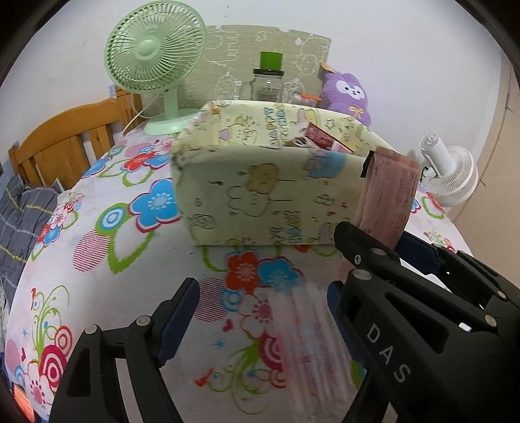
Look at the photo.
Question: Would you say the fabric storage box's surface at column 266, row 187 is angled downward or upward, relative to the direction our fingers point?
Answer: down

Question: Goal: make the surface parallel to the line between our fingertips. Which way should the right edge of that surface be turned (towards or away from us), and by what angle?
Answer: turn it towards us by 6 degrees

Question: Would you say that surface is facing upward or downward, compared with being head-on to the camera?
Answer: down

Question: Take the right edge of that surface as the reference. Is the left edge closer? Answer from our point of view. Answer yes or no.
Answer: yes

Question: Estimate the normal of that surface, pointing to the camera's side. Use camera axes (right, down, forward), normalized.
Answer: [0.09, 0.68, -0.73]

